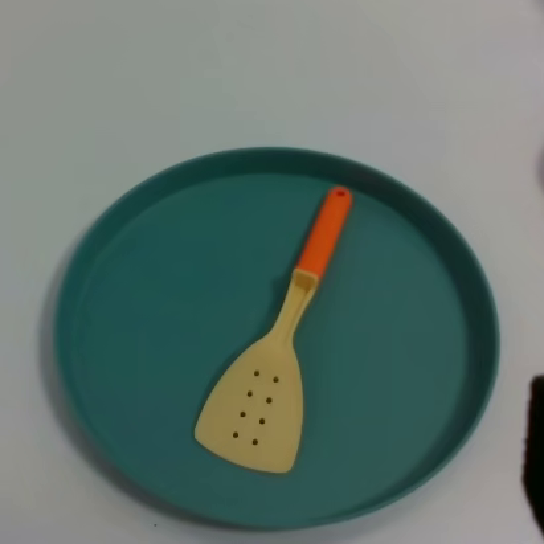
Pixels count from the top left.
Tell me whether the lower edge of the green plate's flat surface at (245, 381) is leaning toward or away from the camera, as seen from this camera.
toward
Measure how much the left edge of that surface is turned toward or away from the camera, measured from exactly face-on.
1° toward
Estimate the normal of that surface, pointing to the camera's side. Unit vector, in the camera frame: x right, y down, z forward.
(0.04, -0.61, -0.79)
